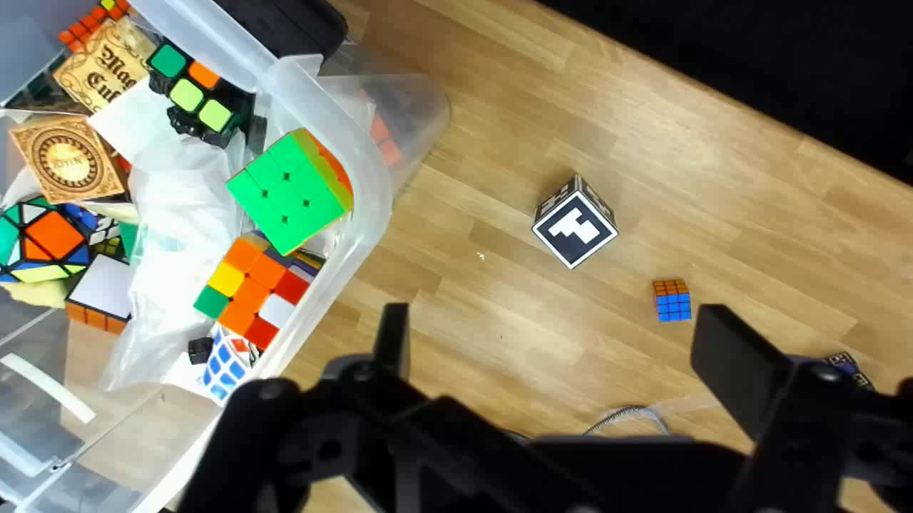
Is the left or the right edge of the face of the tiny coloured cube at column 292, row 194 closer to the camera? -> right
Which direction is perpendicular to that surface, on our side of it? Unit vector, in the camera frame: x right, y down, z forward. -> [-0.09, 0.37, -0.92]
